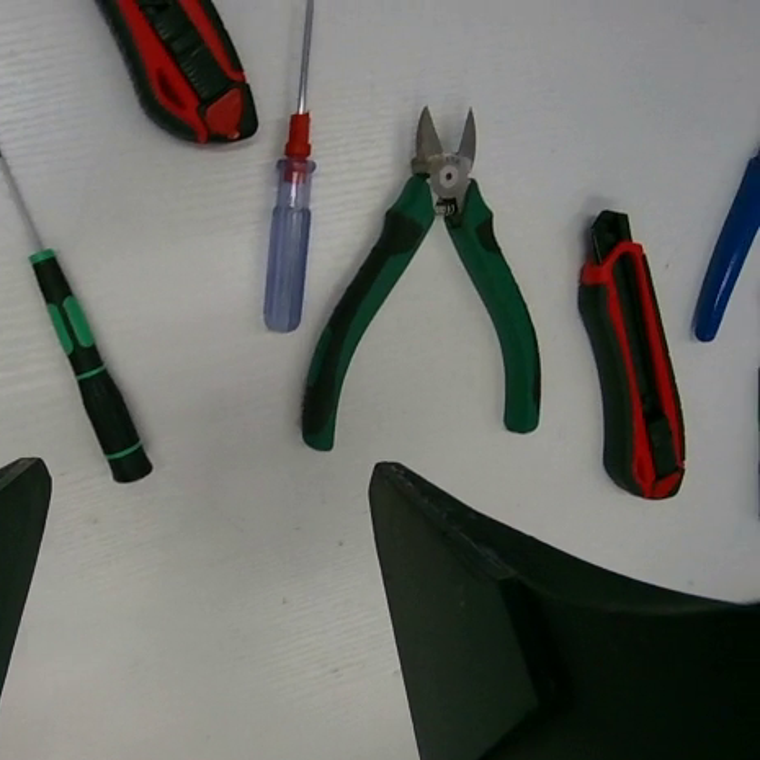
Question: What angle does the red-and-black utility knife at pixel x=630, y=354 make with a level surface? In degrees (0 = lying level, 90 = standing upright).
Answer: 1°

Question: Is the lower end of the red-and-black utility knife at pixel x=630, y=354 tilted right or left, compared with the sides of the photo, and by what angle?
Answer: right by 9°

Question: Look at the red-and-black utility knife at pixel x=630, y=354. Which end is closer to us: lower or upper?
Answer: upper

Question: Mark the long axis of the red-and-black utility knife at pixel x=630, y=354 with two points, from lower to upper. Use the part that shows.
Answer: x=652, y=499 and x=606, y=211

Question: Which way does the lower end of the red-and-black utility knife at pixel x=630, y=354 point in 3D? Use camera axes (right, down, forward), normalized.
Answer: x=0.27, y=0.90, z=0.35

